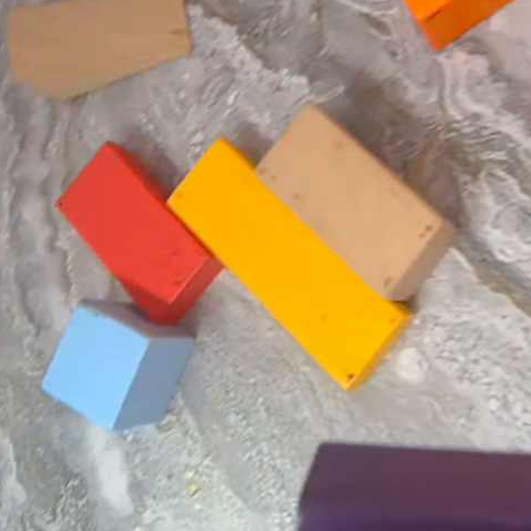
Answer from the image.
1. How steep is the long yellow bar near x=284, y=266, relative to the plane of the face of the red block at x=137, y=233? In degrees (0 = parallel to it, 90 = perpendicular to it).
1 deg
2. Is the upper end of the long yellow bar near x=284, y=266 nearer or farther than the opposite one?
farther
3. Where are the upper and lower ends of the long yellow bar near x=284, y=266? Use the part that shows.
x=189, y=169 and x=378, y=362
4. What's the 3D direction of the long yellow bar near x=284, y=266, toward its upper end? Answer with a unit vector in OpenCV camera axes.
(-0.67, -0.65, 0.36)
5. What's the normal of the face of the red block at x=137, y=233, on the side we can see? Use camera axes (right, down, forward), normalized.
(-0.43, -0.08, -0.90)
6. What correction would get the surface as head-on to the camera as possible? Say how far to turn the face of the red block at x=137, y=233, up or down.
turn it 8 deg down
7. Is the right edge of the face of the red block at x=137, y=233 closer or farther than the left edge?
closer
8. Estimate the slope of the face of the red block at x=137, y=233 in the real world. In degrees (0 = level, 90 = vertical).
2 deg
